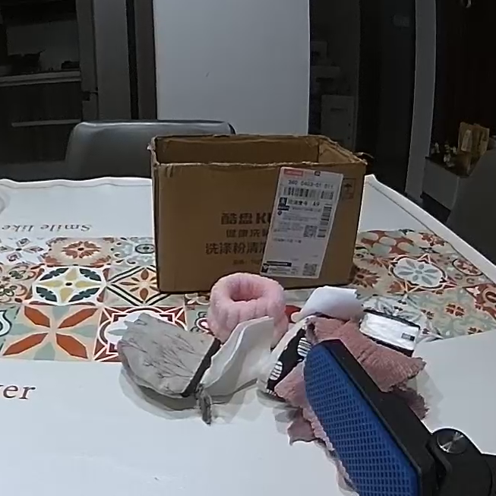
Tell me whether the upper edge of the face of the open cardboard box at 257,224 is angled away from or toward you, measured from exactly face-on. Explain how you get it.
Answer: Normal (right, down, forward): [0.20, 0.44, -0.88]
Result: toward
